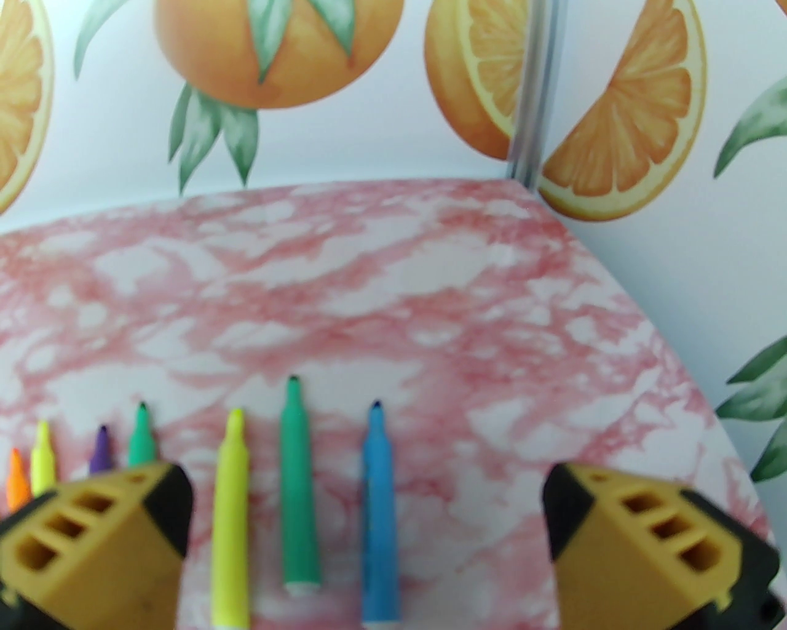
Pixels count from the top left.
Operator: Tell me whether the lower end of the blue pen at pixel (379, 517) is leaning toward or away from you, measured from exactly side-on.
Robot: Toward me.
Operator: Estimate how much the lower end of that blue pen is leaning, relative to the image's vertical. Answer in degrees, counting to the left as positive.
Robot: -1
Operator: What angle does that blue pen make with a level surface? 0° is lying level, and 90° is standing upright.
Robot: 1 degree.
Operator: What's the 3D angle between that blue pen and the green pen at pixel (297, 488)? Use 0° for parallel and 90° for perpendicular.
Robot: 7 degrees.
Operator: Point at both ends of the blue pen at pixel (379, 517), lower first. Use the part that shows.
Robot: (381, 628) and (376, 401)
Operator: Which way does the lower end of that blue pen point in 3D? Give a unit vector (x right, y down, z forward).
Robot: (0.05, 0.67, -0.74)
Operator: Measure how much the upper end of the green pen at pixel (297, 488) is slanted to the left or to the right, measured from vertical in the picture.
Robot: 3 degrees to the left.
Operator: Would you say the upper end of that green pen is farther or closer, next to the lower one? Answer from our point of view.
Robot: Farther.
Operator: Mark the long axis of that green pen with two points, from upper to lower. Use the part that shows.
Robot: (293, 376) and (305, 595)
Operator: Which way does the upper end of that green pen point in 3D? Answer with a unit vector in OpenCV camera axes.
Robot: (-0.18, -0.66, 0.73)
